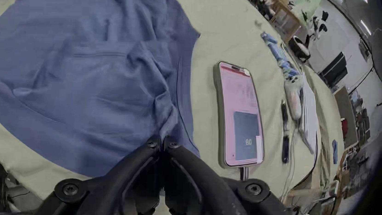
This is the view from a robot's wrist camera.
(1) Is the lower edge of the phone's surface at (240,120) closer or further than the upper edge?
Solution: Closer.
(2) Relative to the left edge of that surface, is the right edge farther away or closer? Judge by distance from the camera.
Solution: Farther away.
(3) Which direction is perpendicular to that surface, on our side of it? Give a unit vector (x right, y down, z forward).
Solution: x=0.38, y=-0.36, z=-0.85
